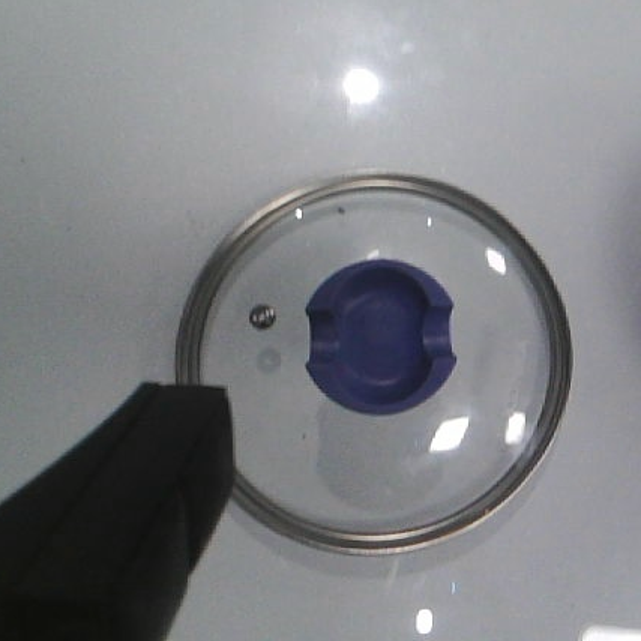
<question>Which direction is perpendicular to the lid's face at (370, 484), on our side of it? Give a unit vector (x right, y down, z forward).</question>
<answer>x=-0.06, y=-0.17, z=-0.98</answer>
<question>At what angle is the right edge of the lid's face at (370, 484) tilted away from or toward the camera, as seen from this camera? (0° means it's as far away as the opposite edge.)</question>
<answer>0°</answer>
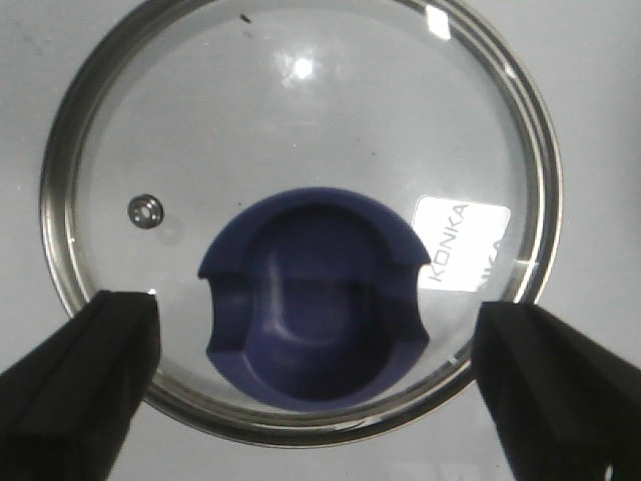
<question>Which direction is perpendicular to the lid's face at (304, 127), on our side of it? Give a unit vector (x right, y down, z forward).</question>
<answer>x=0.08, y=0.34, z=-0.94</answer>
